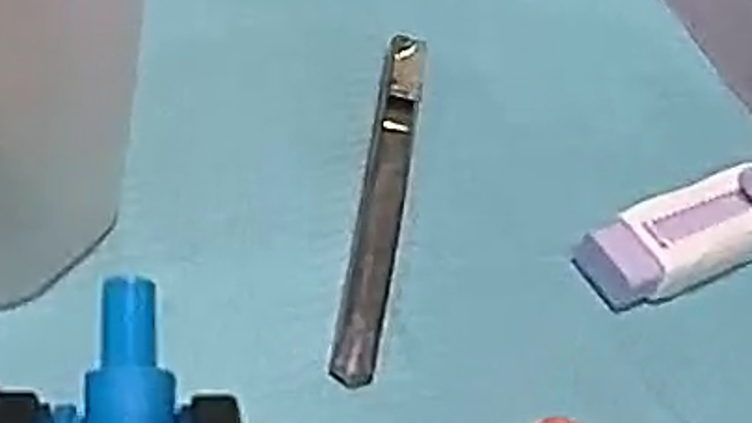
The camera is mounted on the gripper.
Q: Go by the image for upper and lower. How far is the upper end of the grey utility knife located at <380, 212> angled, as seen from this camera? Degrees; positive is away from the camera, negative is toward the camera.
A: 46
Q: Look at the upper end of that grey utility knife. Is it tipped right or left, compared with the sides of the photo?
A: right
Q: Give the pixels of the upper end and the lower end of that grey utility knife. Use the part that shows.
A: <409, 36> and <347, 388>
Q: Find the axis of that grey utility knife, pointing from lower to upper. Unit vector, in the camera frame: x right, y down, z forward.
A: x=0.12, y=-0.70, z=0.71
